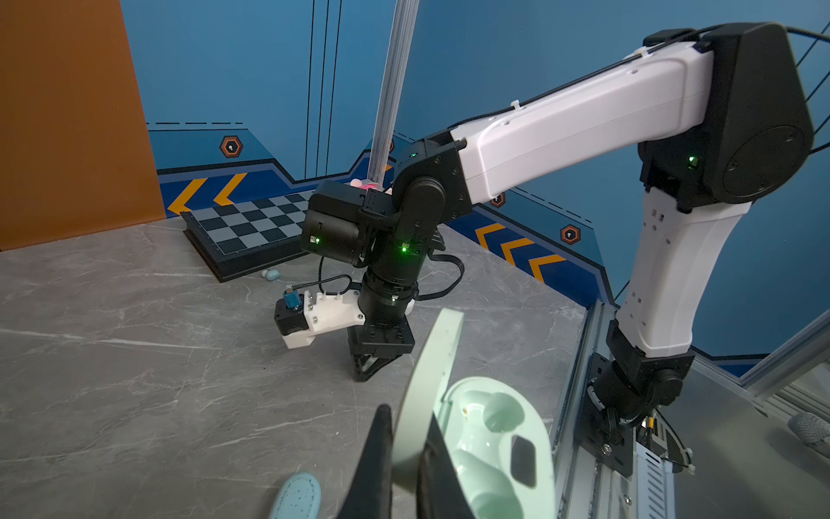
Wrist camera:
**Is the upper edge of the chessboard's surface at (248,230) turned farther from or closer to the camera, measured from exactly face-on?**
Farther from the camera

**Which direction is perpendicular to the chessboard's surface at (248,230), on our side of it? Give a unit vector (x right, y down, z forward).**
x=0.26, y=-0.80, z=-0.54

